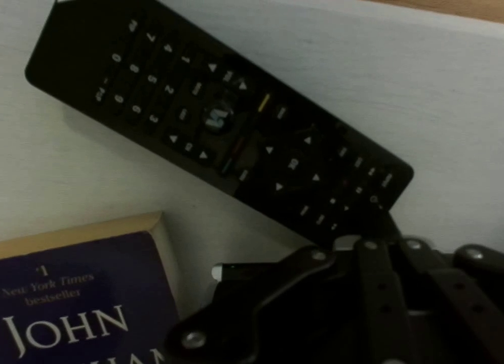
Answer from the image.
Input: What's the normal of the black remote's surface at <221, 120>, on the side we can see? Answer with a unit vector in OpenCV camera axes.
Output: x=-0.06, y=0.27, z=-0.96
